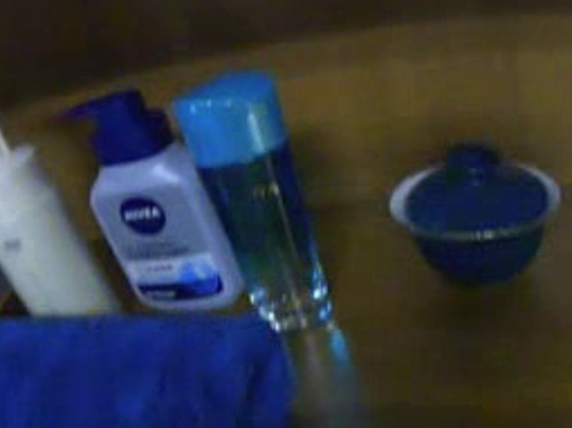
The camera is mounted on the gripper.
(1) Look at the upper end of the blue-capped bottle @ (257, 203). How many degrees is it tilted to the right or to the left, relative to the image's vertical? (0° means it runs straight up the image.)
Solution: to the left by 20 deg
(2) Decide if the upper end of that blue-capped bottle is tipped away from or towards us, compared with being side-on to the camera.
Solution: towards us
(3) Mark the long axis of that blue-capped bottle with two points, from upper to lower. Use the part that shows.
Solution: (213, 77) and (304, 329)
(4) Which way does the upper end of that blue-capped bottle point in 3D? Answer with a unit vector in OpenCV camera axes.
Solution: [-0.24, -0.81, -0.54]
